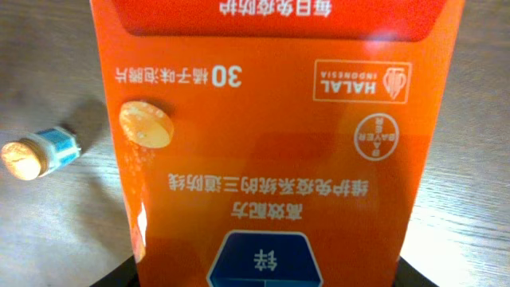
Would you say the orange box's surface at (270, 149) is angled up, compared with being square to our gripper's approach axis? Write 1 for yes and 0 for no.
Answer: 1
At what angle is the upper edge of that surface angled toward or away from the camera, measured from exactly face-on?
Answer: Toward by 14 deg.
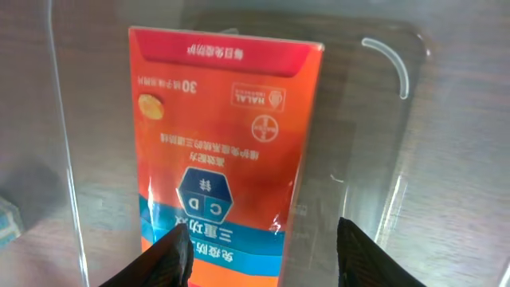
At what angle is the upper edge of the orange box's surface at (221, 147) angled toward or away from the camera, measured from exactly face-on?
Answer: Toward by 17 deg.
